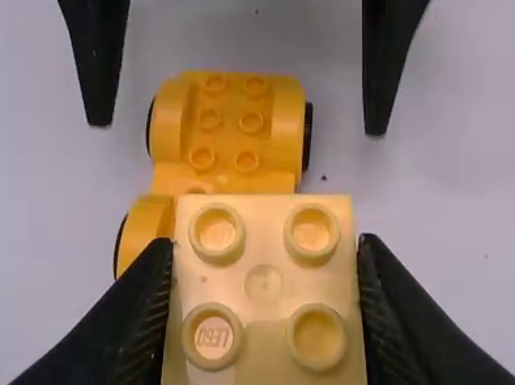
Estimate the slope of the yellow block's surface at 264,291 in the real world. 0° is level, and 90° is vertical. 7 degrees
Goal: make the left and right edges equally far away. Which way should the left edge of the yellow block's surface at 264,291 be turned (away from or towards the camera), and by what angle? 0 degrees
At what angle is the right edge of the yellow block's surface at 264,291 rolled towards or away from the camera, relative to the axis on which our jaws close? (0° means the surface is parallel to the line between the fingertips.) 0 degrees
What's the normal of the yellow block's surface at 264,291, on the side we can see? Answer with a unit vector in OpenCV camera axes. x=-0.01, y=-0.24, z=-0.97
